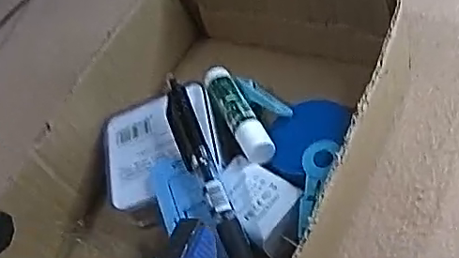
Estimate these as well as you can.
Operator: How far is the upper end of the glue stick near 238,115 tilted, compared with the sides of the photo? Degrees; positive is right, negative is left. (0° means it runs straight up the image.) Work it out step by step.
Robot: Ends: upper 210,68; lower 266,162
Result: -31
